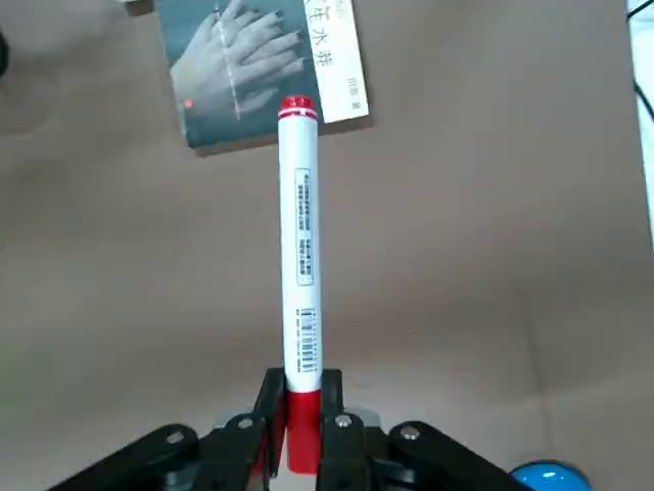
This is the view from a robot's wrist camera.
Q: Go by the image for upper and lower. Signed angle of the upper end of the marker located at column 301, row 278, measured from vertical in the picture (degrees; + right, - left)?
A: -1
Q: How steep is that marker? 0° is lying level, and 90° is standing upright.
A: 14 degrees
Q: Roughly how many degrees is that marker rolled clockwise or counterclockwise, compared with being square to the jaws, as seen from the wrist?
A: 1 degree counterclockwise
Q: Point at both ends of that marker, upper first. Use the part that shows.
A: column 297, row 96 and column 306, row 473
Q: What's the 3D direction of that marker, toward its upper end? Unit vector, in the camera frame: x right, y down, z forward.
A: (-0.03, -1.00, 0.07)
